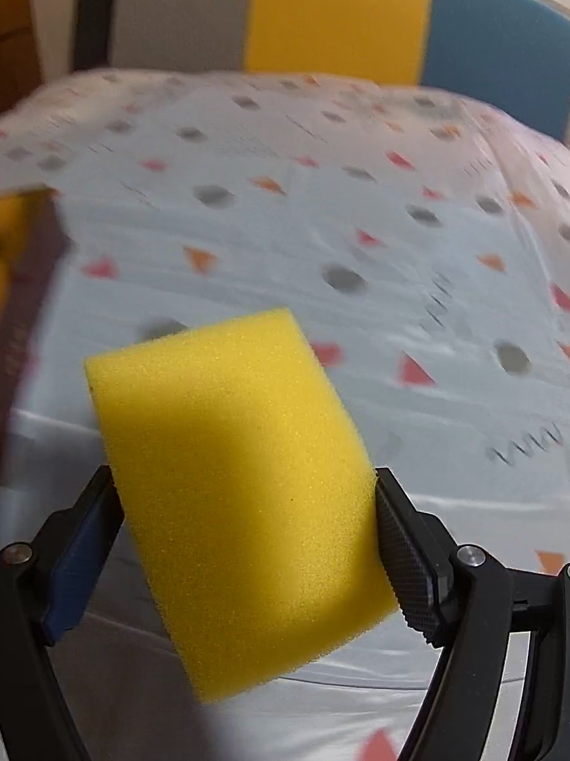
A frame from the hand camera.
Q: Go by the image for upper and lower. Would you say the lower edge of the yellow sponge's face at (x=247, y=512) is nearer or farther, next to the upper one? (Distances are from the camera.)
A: Nearer
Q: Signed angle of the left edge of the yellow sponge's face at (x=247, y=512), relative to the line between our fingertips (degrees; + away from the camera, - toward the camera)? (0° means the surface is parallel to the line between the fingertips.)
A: -6
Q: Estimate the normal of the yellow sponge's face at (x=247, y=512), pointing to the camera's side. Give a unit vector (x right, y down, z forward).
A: (0.20, -0.50, -0.85)
